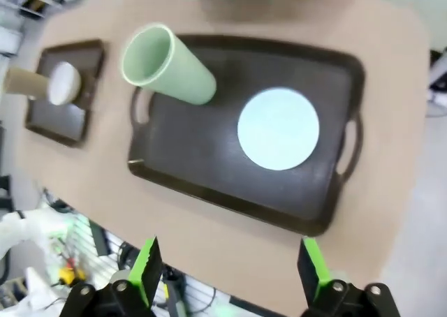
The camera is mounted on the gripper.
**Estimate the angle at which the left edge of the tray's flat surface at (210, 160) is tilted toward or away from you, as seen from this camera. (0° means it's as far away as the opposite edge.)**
24 degrees away

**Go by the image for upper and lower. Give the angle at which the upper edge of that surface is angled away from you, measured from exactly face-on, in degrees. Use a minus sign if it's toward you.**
1

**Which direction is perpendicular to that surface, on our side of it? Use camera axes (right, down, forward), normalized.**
[-0.37, -0.03, -0.93]

